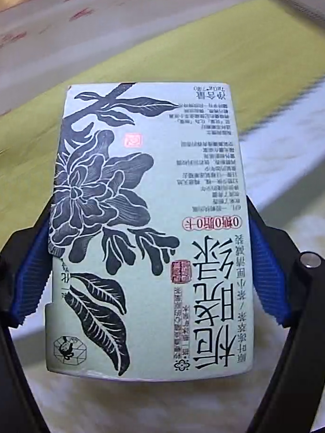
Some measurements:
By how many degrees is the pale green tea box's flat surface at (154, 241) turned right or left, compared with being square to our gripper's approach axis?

Left by 4 degrees.

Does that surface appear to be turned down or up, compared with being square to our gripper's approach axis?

Up.

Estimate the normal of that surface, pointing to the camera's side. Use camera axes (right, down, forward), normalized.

(0.02, -0.17, -0.99)

